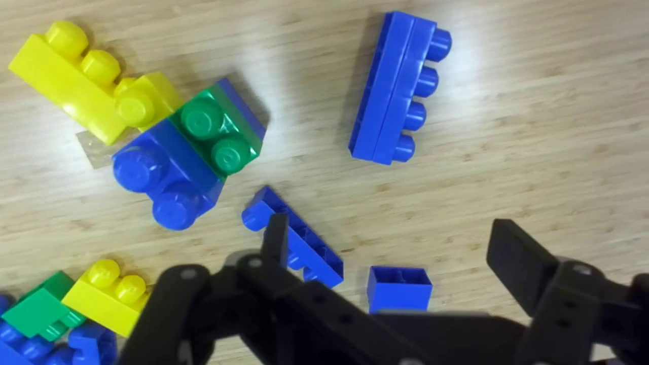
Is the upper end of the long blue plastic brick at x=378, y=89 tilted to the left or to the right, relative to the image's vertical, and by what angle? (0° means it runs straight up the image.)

Right by 17 degrees.

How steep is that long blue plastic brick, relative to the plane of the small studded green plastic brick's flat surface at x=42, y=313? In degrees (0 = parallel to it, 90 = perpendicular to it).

0 degrees.

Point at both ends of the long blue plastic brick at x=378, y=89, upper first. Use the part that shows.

x=401, y=12 and x=357, y=158

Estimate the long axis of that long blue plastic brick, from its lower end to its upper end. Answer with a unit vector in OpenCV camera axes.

x=0.25, y=-0.90, z=-0.37

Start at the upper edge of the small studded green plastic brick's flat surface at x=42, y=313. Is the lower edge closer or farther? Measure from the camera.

Farther.

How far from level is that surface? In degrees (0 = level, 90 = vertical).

5 degrees.

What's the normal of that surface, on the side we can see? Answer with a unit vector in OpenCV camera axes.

x=0.14, y=0.41, z=-0.90

